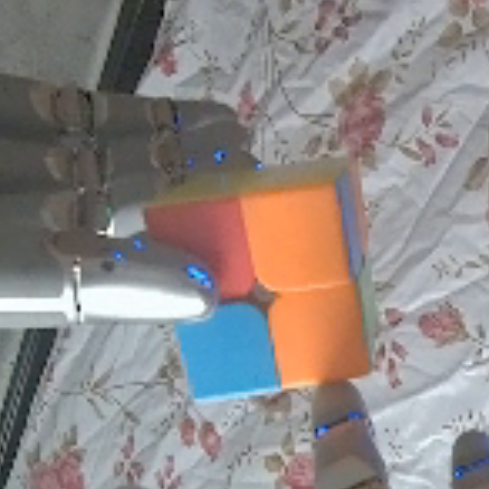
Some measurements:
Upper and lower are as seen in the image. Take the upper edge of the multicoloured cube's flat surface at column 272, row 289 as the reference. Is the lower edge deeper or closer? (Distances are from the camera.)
Deeper.

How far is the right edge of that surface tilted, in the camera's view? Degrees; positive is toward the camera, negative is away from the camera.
18

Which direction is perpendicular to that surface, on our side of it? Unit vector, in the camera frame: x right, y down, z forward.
[-0.33, 0.27, -0.91]

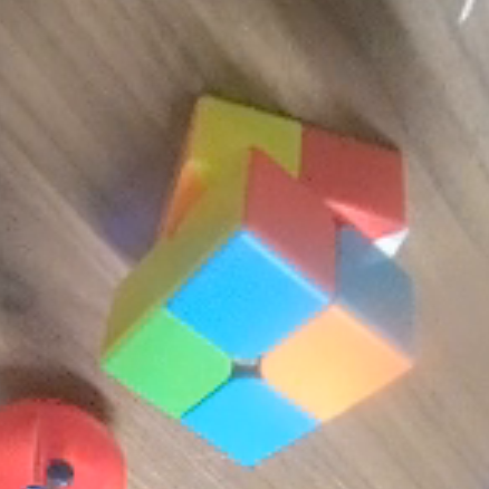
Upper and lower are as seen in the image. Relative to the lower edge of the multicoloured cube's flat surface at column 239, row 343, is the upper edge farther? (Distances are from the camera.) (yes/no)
No.

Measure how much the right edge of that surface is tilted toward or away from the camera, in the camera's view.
Toward by 5 degrees.

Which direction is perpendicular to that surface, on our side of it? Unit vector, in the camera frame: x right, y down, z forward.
[-0.06, 0.60, -0.80]

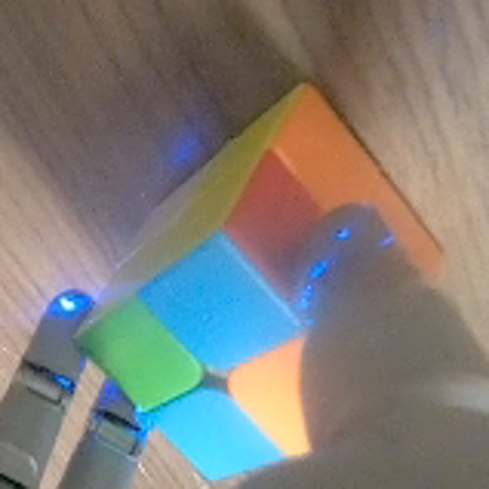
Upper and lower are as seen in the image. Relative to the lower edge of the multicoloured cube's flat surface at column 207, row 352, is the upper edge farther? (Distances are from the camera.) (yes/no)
No.

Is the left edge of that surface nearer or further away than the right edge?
Further away.

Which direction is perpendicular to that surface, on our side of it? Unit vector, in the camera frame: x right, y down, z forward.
[-0.21, 0.54, -0.81]

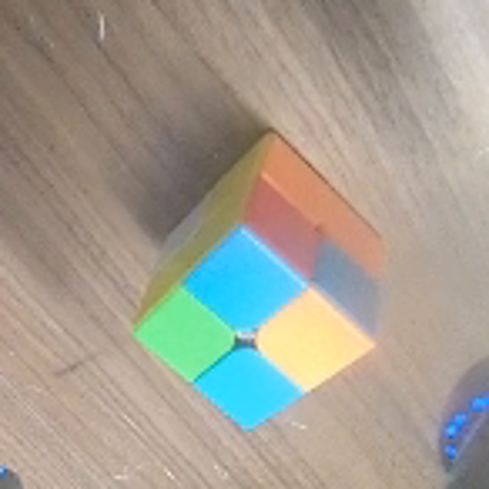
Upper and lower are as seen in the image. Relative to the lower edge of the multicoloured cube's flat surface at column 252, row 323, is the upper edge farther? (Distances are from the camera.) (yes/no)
No.

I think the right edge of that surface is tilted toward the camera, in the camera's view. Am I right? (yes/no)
Yes.

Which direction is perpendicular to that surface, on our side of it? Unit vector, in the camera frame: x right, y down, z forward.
[-0.14, 0.50, -0.85]

